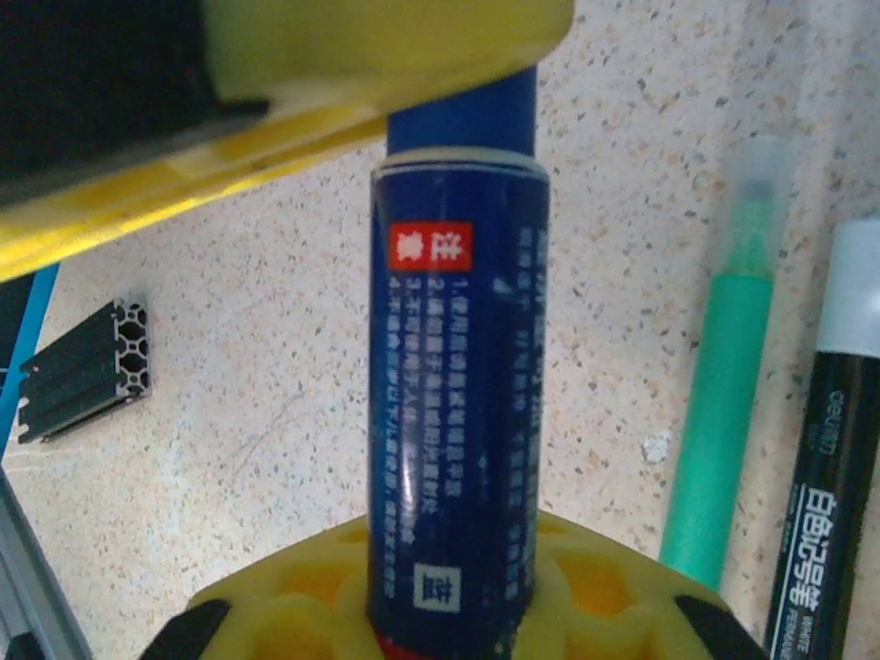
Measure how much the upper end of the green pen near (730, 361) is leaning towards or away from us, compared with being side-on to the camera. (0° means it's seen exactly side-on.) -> Away from us by 4 deg.
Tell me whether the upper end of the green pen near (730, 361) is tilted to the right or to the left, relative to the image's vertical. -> To the right.
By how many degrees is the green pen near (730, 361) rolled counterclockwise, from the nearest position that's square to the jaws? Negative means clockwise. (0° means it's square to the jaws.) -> -13
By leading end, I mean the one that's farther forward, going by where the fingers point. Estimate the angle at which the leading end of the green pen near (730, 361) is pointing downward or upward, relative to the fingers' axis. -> Upward by 63 deg.
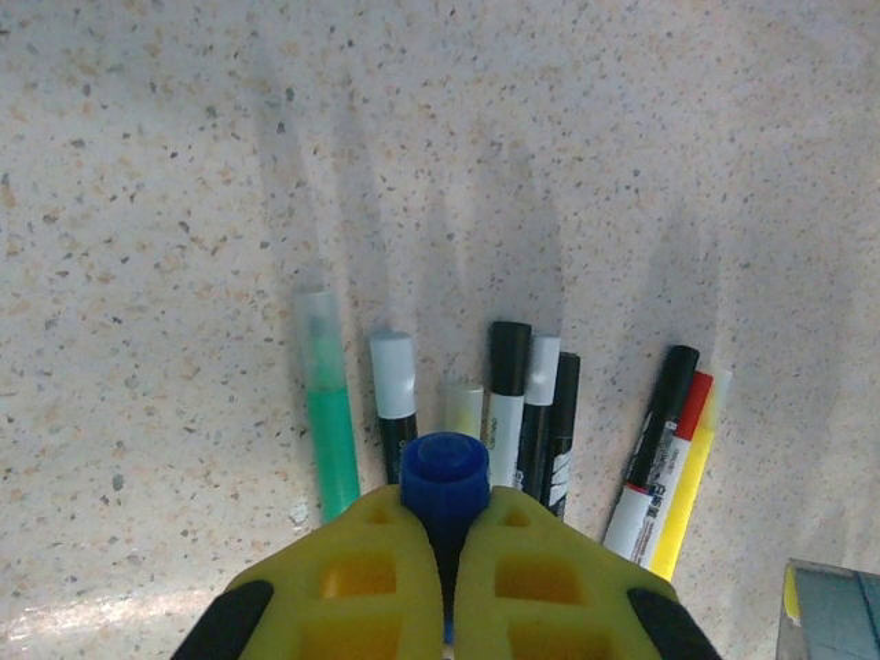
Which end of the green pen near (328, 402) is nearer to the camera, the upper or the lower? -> The upper end.
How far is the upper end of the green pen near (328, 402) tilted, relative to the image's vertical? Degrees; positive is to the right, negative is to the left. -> -8
